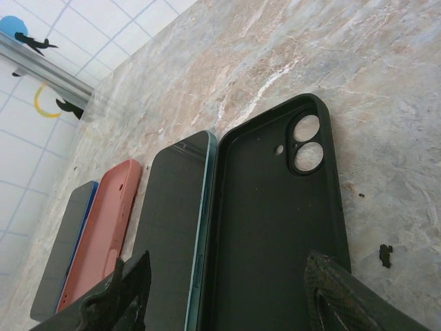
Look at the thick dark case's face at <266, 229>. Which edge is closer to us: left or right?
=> Right
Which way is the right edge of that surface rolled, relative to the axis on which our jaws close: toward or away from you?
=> Toward
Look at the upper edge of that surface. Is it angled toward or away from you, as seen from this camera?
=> Away
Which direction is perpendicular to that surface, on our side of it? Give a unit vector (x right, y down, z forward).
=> (-0.66, -0.40, -0.63)
